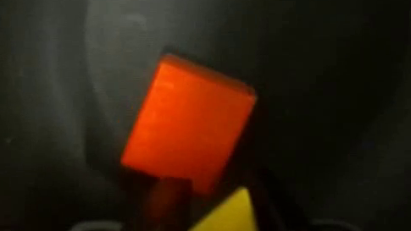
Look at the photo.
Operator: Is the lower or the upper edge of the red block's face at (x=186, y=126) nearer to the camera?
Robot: upper
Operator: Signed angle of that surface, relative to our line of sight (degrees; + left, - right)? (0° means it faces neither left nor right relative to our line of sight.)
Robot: -4
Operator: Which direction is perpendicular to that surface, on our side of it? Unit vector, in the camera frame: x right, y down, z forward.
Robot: (0.09, 0.26, -0.96)
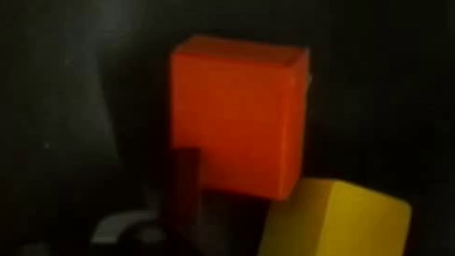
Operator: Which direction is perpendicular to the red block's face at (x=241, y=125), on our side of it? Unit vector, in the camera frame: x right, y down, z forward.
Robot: (-0.30, 0.27, -0.91)
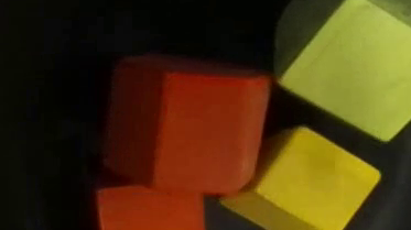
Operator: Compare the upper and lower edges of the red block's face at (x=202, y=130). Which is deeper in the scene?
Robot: lower
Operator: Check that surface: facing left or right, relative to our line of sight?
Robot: right
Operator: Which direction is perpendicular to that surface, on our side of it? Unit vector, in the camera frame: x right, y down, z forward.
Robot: (0.27, 0.29, -0.92)
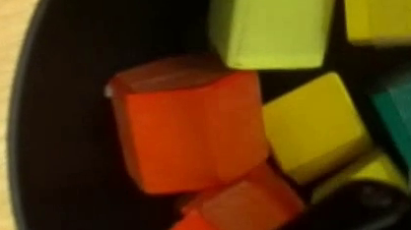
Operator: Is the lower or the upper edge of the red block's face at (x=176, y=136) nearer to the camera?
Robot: upper
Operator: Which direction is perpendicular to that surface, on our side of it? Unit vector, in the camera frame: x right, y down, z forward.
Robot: (-0.01, 0.24, -0.97)
